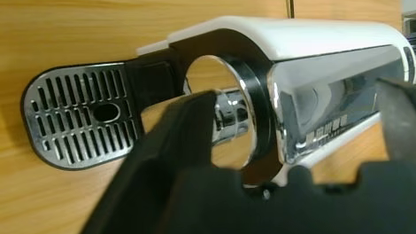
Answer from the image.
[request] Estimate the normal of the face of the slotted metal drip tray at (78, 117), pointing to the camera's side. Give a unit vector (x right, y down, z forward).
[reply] (0.55, 0.07, -0.83)
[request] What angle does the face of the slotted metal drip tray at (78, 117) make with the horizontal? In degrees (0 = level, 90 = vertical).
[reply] 0°.
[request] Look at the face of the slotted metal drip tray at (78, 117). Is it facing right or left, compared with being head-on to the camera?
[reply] Right.
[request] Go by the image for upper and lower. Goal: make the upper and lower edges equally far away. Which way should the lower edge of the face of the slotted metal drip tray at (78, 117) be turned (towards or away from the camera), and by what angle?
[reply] Turn it 4° towards the camera.
